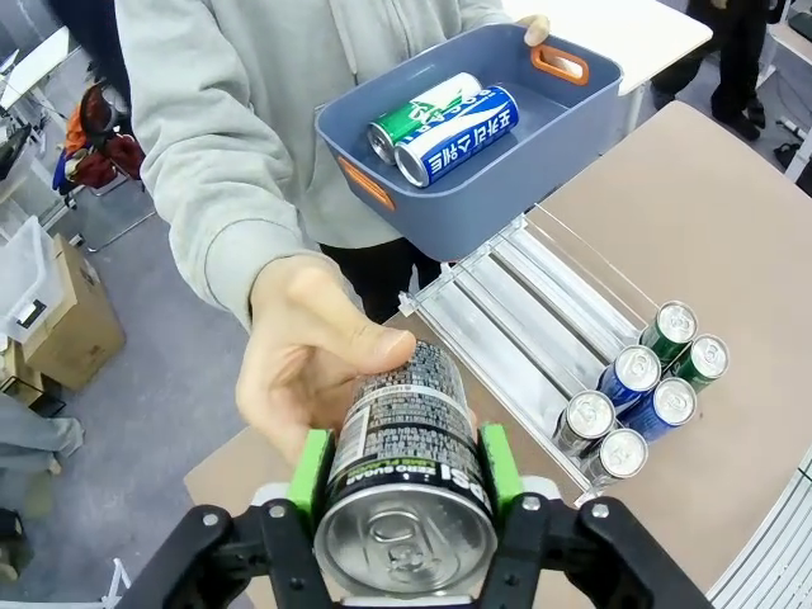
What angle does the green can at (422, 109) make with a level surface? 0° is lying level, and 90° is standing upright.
1 degree

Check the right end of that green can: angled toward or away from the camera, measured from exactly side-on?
Away

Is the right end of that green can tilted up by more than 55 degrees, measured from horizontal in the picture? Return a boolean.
False

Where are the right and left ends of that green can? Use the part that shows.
(475, 77) and (369, 143)

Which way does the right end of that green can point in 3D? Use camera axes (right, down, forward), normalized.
(0.77, -0.62, 0.17)

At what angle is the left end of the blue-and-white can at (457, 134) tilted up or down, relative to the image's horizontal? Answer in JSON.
{"direction": "down", "degrees": 34}

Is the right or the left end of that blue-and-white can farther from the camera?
Right

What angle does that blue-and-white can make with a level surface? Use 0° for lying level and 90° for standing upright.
1 degree

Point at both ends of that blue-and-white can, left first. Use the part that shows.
(401, 172) and (513, 98)

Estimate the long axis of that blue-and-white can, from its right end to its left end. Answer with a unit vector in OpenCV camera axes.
(-0.77, 0.62, -0.16)

